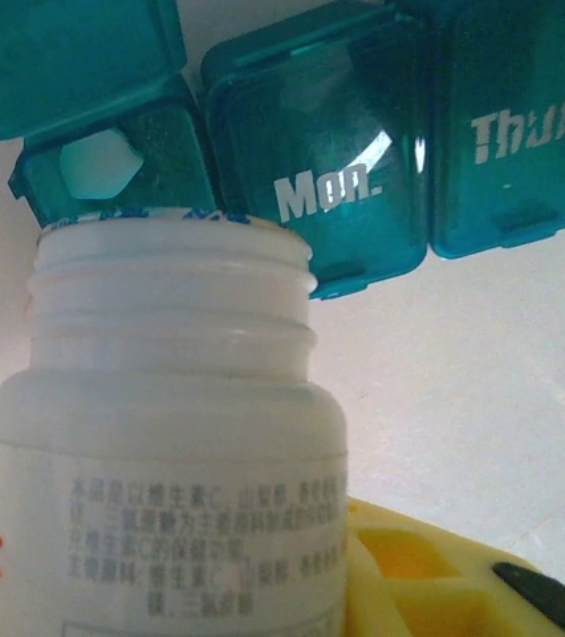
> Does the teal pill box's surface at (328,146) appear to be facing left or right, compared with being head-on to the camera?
right
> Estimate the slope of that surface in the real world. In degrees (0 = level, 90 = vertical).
3 degrees
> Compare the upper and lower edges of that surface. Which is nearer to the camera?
upper
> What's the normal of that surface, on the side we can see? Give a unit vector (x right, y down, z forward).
(0.26, 0.59, -0.77)
